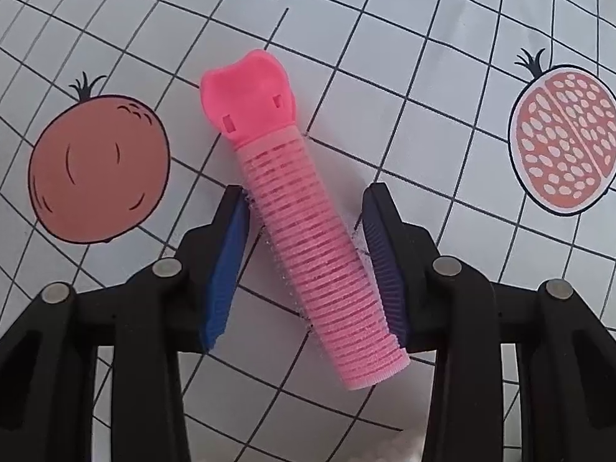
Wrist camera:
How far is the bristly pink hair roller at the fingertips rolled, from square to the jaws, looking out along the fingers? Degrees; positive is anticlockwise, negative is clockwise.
27
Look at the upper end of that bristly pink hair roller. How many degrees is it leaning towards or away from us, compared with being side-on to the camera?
towards us by 6°
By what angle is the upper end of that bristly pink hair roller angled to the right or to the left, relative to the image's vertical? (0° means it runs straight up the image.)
to the left by 24°
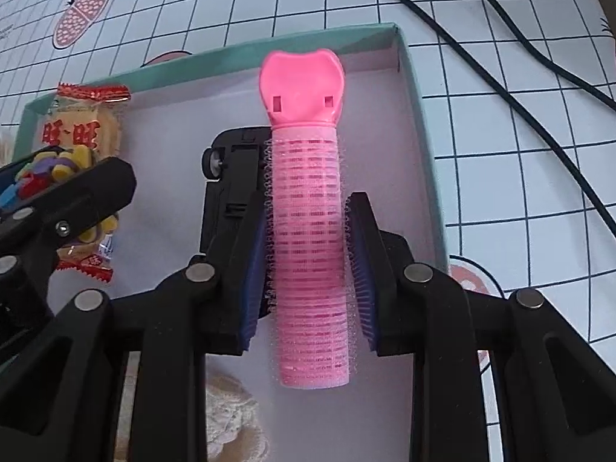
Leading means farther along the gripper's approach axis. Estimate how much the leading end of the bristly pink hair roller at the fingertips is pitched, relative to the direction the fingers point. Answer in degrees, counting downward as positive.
-63
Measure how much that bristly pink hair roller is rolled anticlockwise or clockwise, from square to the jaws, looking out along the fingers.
anticlockwise by 2°
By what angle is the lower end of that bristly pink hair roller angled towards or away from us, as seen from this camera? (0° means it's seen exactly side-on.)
away from us by 7°
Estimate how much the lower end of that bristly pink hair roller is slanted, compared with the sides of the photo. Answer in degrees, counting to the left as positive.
-2
